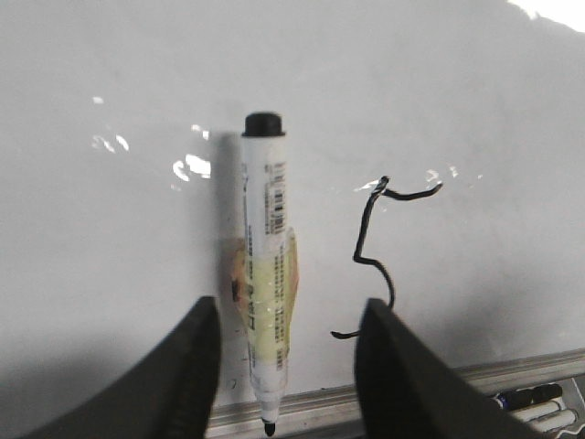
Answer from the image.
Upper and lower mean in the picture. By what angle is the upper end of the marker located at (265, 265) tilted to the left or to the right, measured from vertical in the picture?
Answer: left by 1°
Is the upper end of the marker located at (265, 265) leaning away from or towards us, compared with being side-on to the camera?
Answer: towards
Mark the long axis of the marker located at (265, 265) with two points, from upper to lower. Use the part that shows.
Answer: (262, 112) and (269, 435)
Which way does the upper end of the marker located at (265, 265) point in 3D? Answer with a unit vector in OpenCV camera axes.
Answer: [0.00, -0.93, -0.36]
